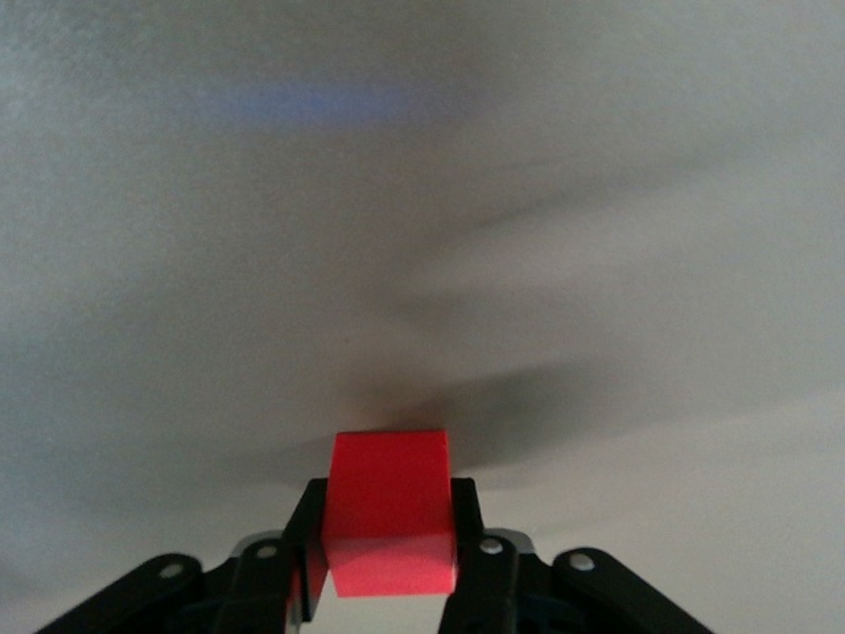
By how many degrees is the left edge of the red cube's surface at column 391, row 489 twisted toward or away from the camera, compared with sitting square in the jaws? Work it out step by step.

Normal (right, down, forward): (-0.03, -0.81, -0.59)
Line between the fingertips: (1.00, -0.01, 0.00)
Result: 1 deg away

